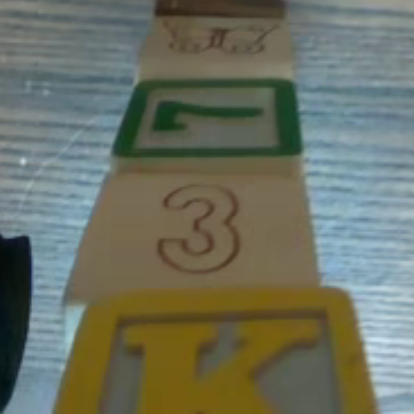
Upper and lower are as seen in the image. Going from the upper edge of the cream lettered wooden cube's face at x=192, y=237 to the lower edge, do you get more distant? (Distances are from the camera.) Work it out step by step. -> Normal (right, down, forward): x=-0.01, y=-0.82, z=-0.57
Result: no
